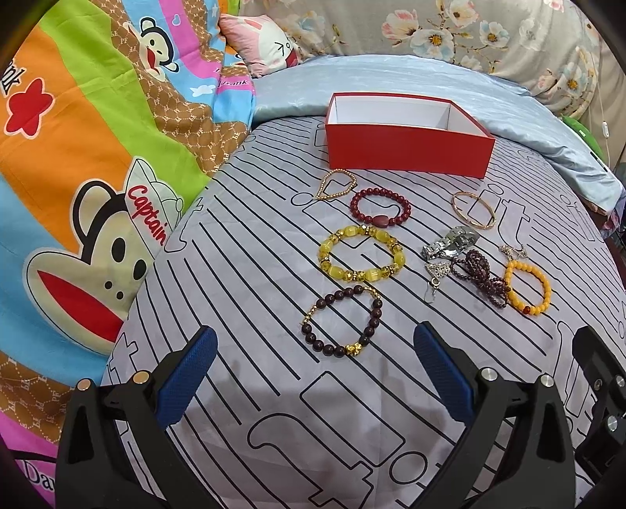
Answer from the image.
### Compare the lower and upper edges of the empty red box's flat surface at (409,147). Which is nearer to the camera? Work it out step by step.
Normal (right, down, forward): x=-0.13, y=0.80, z=-0.59
Result: the upper edge

